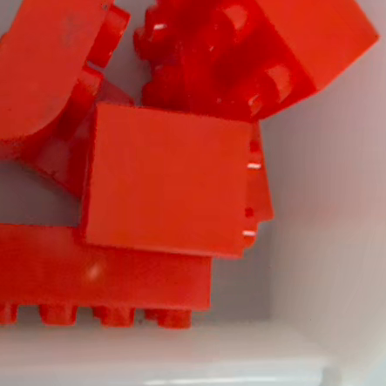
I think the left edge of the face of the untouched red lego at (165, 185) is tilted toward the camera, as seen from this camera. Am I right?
yes
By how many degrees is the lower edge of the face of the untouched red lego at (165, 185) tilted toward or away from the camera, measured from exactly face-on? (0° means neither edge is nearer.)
5° toward
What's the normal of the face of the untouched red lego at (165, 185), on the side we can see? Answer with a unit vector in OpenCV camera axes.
x=0.29, y=-0.08, z=-0.95
